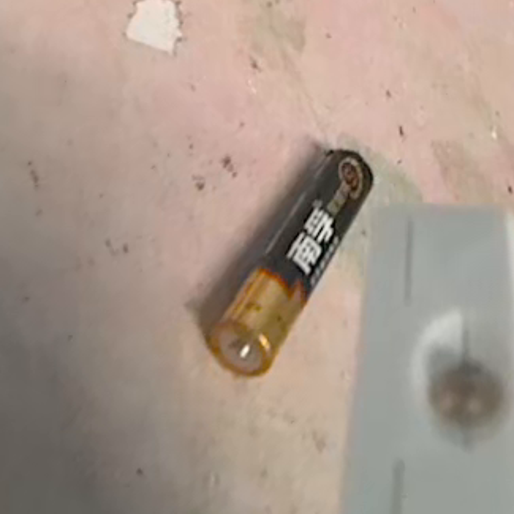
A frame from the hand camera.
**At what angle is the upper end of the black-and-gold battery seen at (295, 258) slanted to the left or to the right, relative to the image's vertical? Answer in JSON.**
{"direction": "right", "degrees": 30}

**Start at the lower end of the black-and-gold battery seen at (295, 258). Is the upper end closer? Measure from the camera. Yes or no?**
No

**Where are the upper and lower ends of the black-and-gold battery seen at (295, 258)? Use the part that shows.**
(357, 154) and (230, 370)

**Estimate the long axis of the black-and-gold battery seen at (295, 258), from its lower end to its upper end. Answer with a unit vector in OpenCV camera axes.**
[0.43, -0.64, 0.64]

